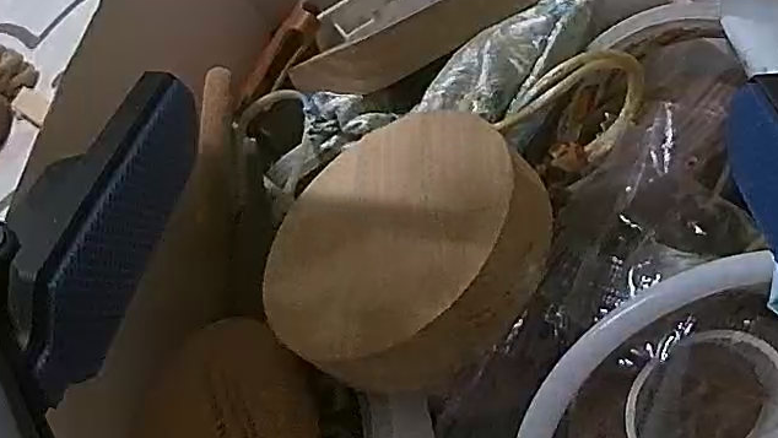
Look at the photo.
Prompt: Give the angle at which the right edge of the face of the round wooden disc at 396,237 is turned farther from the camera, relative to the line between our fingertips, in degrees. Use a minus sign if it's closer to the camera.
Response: -32

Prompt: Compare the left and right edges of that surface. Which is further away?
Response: left

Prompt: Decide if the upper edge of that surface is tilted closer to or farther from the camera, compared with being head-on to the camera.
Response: farther

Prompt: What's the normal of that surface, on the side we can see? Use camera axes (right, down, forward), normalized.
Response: [-0.58, -0.55, -0.60]

